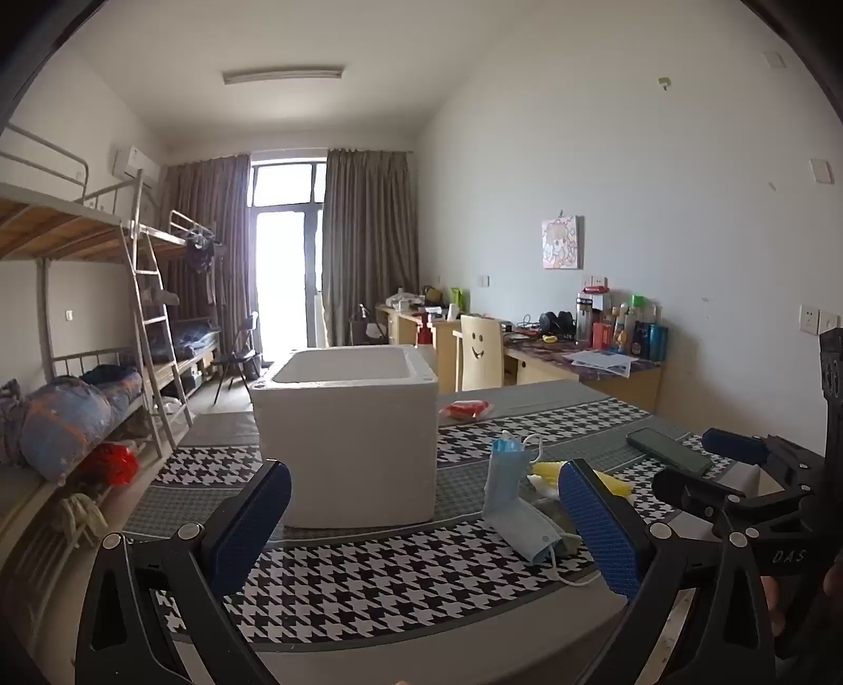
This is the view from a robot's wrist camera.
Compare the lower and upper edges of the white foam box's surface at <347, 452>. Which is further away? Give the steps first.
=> Normal (right, down, forward): [0.17, 0.18, -0.97]
Result: lower
